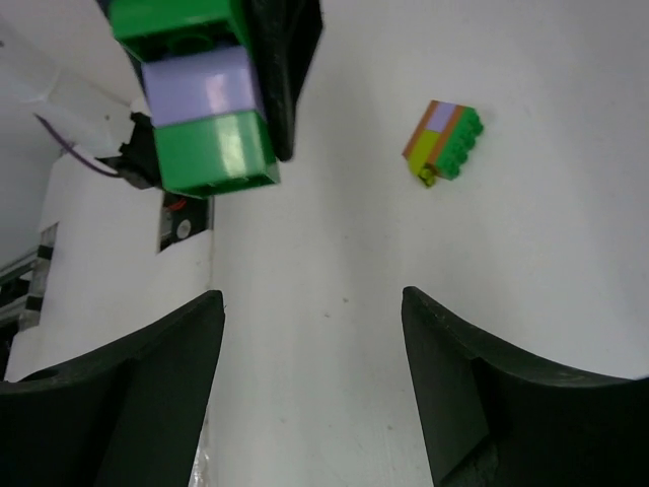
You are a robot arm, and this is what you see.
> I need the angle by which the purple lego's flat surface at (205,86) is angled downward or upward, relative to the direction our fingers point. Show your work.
Normal (right, down, forward): (0.04, 0.13, -0.99)
Fingers: (0.00, -0.76, 0.65)
Result: up by 42 deg
